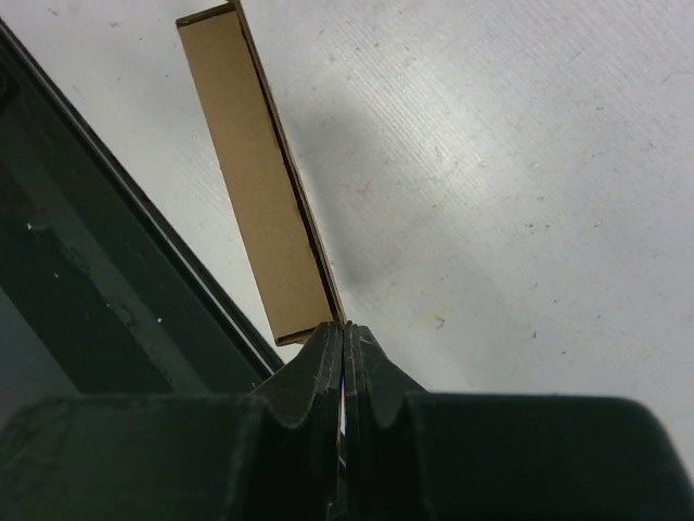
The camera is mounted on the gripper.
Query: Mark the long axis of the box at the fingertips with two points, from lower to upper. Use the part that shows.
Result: [313, 336] and [206, 8]
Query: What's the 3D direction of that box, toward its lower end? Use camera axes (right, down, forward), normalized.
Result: [0.32, 0.95, 0.00]
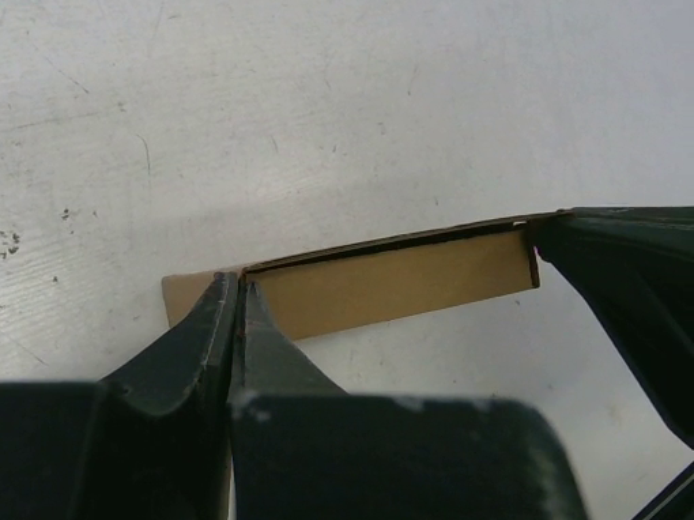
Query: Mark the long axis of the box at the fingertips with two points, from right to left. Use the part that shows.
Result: [572, 242] and [234, 311]
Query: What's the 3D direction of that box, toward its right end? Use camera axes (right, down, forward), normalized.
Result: [0.86, -0.16, 0.48]
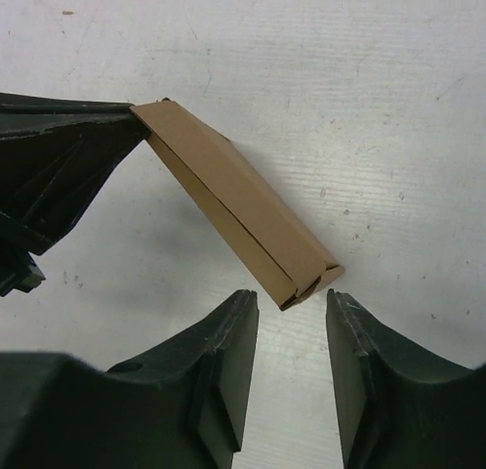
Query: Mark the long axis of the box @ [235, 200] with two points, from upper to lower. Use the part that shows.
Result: [143, 97] and [318, 294]
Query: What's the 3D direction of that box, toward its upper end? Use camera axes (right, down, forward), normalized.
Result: [-0.63, -0.73, 0.26]
